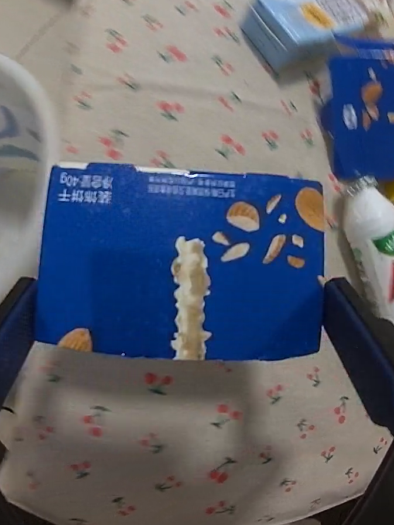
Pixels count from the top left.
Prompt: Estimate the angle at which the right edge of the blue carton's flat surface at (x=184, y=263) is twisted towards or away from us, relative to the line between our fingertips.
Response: Away from us by 3 degrees.

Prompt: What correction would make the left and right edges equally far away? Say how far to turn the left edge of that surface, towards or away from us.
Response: Turn it away from us by 4 degrees.

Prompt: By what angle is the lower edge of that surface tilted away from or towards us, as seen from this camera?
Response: 0 degrees.

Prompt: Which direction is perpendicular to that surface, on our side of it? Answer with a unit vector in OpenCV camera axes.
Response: x=0.11, y=-0.01, z=-0.99

